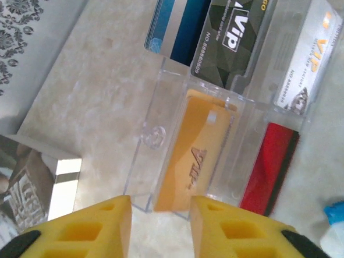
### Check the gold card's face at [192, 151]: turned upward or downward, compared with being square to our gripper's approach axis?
Up.

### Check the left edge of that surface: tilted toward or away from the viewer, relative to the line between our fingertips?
Toward.

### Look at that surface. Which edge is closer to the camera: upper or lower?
Upper.

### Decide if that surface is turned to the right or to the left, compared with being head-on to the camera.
Right.

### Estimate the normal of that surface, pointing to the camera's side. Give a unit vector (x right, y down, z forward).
x=0.41, y=0.23, z=-0.88

